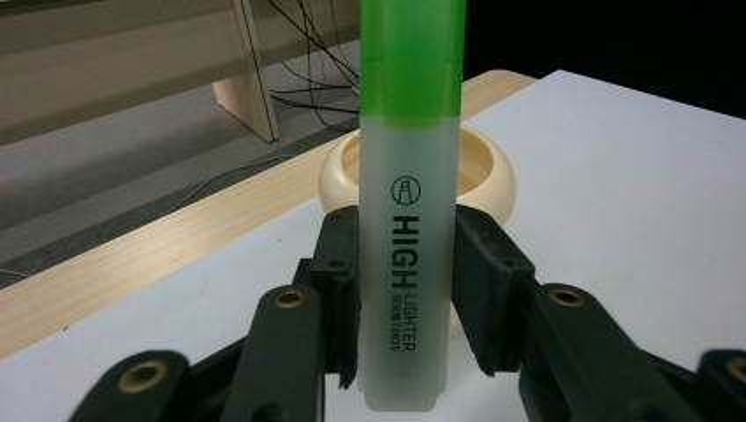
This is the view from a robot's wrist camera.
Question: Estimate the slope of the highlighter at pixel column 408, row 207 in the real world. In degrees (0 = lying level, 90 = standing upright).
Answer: 60 degrees

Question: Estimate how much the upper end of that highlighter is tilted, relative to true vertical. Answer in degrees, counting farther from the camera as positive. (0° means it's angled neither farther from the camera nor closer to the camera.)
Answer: 30

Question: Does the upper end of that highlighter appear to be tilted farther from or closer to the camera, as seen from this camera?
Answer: closer

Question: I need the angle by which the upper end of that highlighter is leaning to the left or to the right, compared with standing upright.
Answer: 0 degrees

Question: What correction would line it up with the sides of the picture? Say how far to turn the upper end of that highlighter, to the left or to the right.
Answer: turn it left by 2 degrees

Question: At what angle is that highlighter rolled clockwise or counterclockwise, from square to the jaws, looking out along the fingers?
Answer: CW by 1 degree

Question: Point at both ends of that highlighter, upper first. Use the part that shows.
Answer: column 416, row 0 and column 400, row 412

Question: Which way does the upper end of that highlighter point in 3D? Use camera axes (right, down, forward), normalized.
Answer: x=0.02, y=-0.97, z=-0.23

